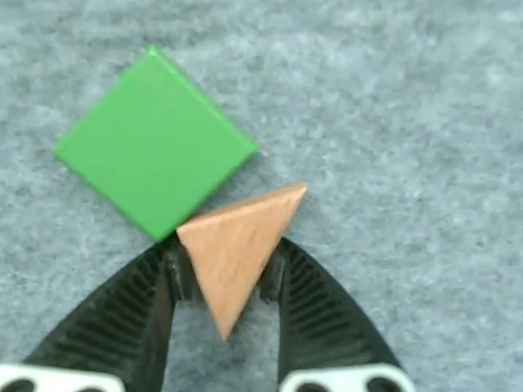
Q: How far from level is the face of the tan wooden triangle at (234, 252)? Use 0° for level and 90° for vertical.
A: 6°
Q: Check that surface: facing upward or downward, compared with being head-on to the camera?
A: down
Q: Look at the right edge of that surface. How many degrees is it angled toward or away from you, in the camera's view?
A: 4° toward
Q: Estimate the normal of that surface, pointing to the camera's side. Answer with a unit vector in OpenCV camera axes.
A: (0.00, 0.31, -0.95)
